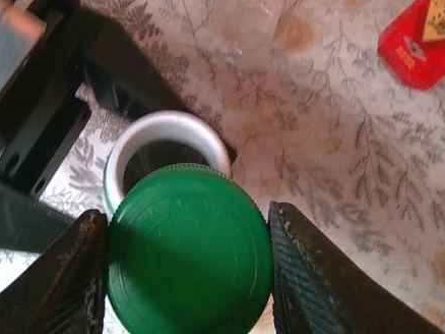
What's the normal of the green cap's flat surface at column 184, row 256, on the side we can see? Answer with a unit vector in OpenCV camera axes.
x=0.10, y=-0.04, z=-0.99
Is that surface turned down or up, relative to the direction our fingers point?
up
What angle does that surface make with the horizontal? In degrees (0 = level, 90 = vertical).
11 deg
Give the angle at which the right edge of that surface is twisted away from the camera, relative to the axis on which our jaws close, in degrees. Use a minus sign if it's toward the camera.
0
